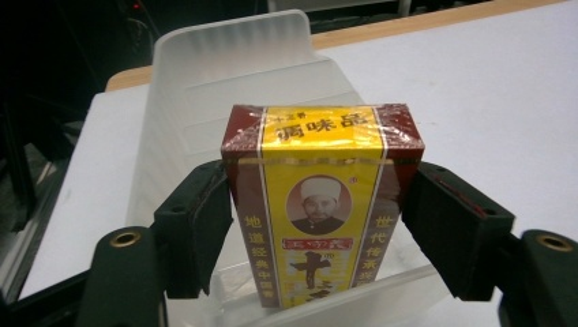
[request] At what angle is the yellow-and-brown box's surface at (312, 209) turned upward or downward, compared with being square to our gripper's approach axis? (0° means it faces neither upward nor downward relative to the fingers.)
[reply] downward by 19 degrees
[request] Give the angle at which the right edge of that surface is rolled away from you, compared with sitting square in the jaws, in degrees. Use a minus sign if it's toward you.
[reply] 0
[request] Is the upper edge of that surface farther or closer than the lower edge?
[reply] closer
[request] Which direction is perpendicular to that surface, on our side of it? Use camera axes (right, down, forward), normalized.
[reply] [-0.01, 0.59, -0.80]
